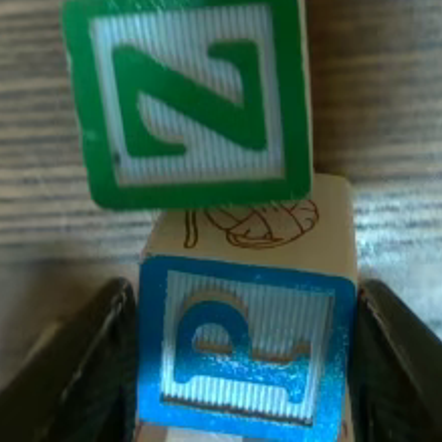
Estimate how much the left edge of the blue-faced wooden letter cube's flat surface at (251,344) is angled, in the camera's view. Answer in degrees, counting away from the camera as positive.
4

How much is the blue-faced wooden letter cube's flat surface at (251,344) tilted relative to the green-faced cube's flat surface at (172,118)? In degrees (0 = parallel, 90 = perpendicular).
12°

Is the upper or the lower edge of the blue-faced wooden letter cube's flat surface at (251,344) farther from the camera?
lower

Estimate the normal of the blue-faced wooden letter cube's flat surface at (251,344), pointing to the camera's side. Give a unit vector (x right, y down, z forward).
[-0.11, 0.30, -0.95]

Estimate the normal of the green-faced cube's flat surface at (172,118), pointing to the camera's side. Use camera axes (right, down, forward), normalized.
[-0.10, 0.48, -0.87]

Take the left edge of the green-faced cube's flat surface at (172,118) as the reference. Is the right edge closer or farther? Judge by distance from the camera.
closer

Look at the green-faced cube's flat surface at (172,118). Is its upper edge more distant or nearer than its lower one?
nearer

